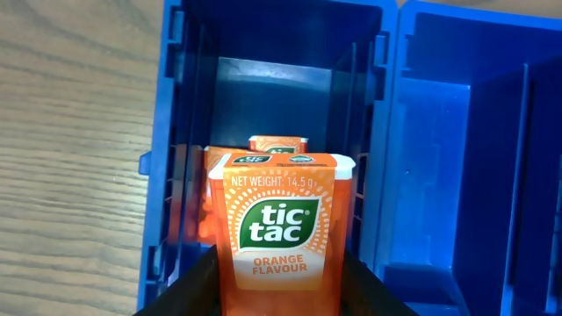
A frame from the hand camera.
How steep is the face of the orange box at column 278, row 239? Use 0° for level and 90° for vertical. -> 11 degrees
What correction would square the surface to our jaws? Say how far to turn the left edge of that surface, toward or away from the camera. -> turn it away from the camera by 4 degrees
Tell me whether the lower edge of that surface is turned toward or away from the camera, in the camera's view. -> away
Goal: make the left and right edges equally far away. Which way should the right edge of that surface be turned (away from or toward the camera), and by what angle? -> turn it toward the camera by 1 degree
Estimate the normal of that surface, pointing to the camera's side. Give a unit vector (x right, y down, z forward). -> (0.03, 0.19, -0.98)
